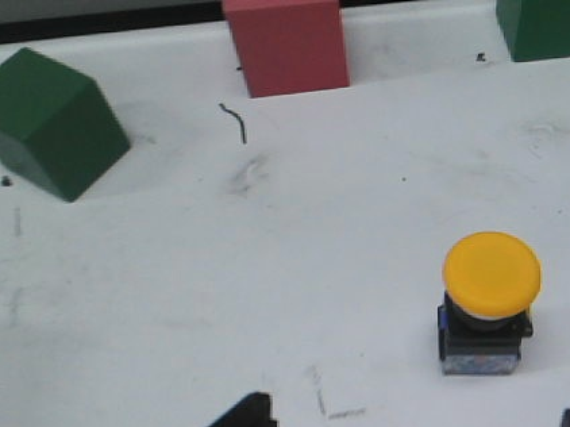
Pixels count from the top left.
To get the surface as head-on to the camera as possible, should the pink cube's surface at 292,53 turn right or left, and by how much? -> Turn it 7° left.
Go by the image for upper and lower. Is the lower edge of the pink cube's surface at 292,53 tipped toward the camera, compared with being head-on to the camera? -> Nope.
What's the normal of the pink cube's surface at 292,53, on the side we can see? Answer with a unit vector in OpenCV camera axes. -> x=0.10, y=0.81, z=-0.58
